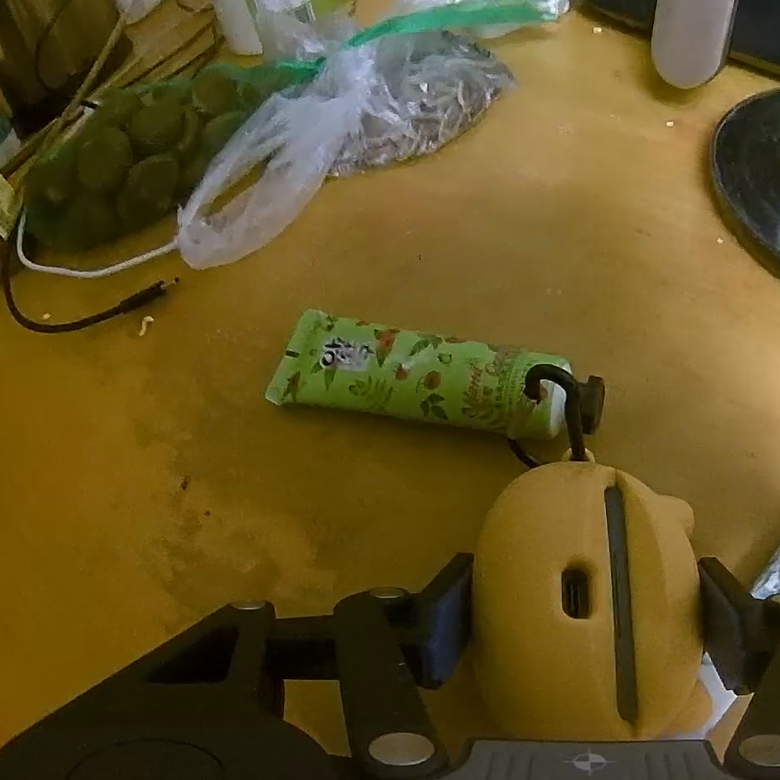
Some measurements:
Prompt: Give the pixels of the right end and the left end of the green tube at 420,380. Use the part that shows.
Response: 569,411 and 273,348

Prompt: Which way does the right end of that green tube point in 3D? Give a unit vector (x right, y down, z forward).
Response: [0.84, 0.19, -0.50]

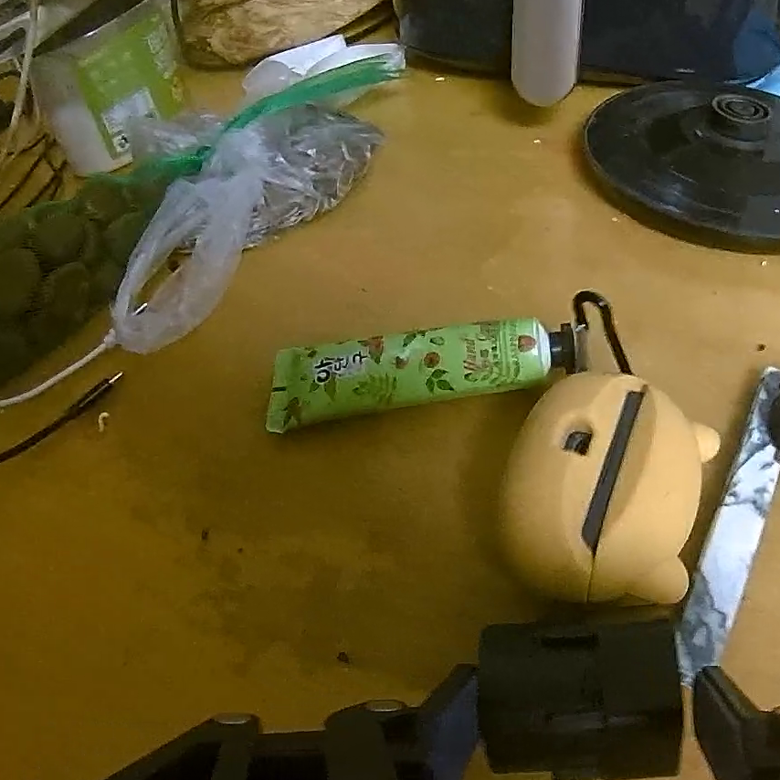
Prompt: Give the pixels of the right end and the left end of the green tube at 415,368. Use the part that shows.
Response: 572,347 and 259,395

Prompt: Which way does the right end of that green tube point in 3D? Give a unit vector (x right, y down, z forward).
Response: [0.95, -0.13, -0.27]

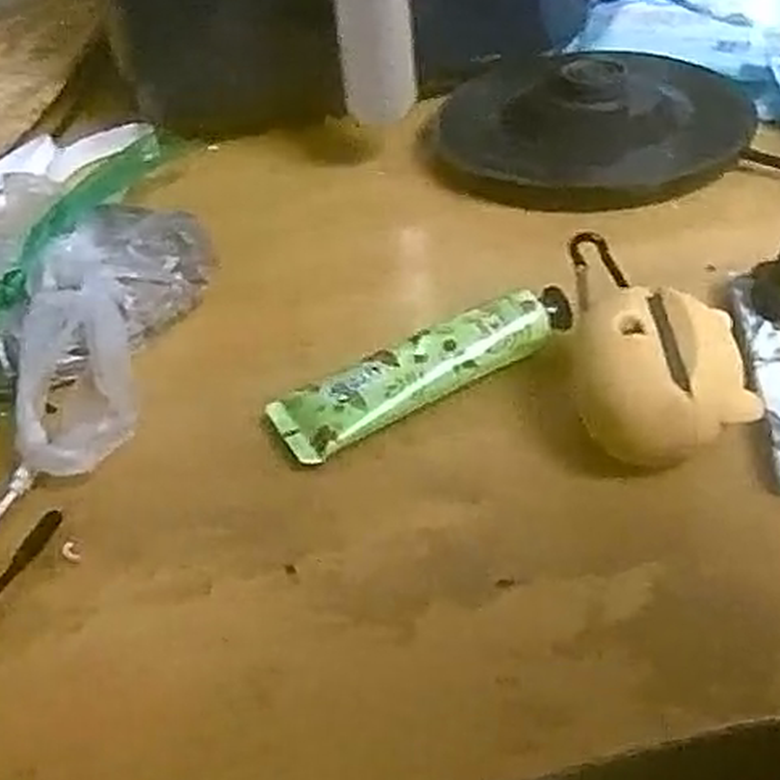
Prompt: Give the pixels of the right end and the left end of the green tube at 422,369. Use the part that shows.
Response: 568,300 and 279,445

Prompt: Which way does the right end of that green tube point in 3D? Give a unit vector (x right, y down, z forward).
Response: [0.88, -0.44, 0.18]

